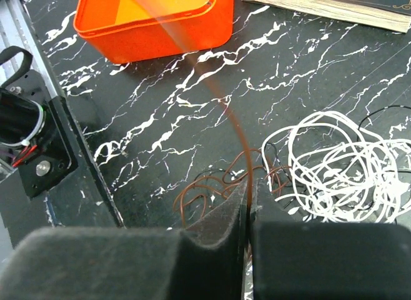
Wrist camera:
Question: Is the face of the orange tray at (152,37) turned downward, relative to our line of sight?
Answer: yes

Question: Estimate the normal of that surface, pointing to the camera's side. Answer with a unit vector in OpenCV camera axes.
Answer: (-0.07, 0.94, -0.33)

